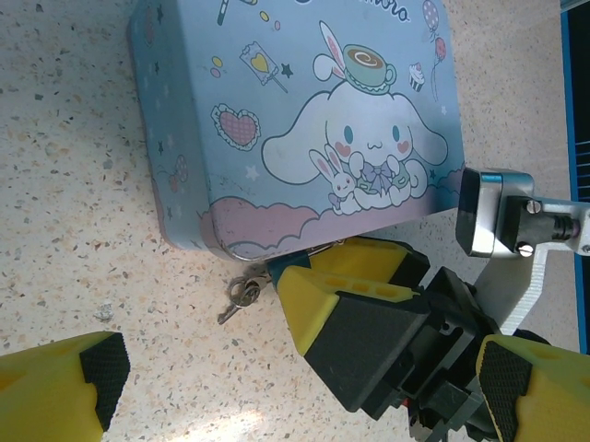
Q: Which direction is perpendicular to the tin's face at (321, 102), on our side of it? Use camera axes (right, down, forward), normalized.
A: [0.54, -0.06, -0.84]
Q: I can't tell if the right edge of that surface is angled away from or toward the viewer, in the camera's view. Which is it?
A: Away from the viewer.
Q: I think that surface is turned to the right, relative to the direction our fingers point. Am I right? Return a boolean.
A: True
